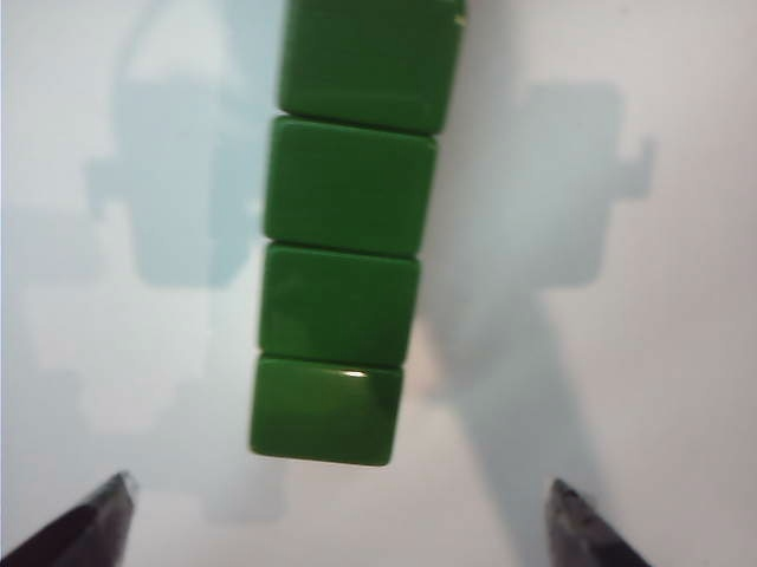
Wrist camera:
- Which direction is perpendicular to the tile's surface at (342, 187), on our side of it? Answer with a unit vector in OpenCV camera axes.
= (-0.02, 0.28, -0.96)
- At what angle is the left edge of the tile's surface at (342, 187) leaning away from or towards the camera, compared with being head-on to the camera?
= 5 degrees away
